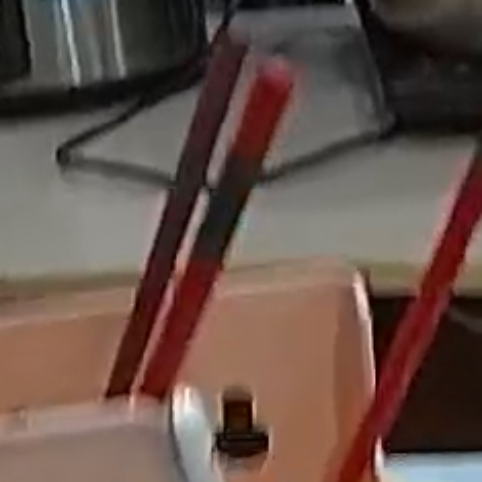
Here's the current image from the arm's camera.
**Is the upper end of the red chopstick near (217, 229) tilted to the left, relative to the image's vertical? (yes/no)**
No.

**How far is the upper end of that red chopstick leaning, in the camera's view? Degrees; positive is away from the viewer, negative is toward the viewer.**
-21

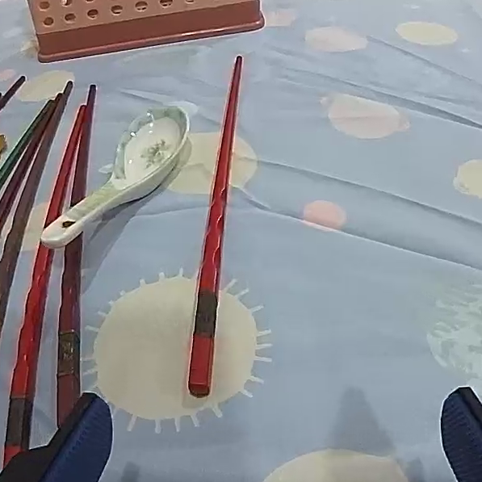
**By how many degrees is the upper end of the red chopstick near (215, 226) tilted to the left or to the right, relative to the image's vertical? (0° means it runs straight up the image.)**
To the right by 7°.

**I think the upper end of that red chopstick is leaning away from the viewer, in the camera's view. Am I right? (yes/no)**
Yes.

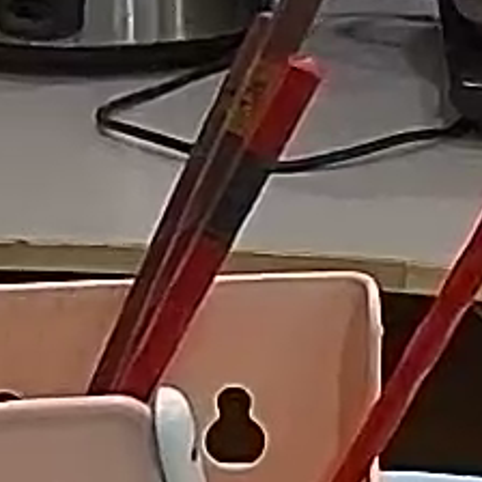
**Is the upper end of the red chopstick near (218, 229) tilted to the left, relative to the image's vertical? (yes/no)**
No.

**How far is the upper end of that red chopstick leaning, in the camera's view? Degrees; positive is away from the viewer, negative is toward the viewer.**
-25

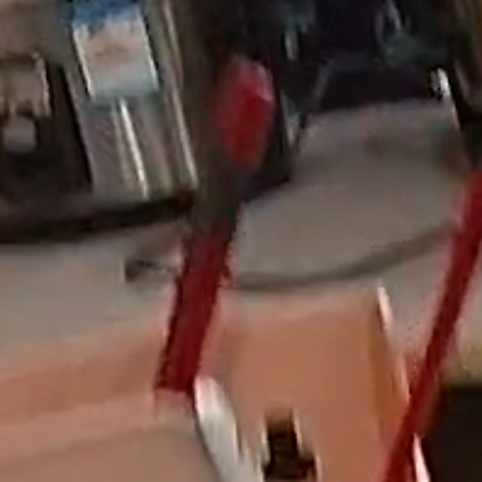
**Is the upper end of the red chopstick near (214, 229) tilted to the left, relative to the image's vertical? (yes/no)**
No.

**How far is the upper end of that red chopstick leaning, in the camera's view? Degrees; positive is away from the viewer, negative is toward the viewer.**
-16

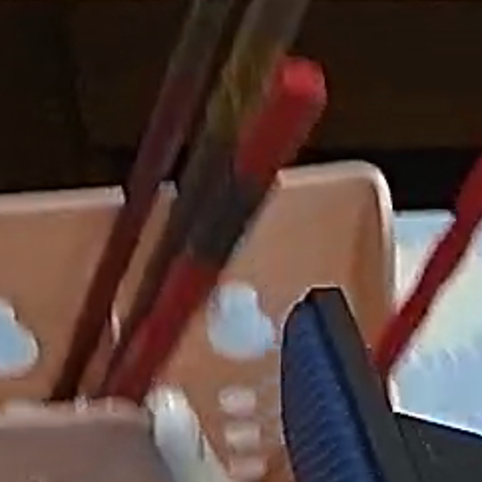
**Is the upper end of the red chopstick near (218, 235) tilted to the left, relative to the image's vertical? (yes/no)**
No.

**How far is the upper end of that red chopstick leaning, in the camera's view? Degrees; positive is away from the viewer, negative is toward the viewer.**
-41

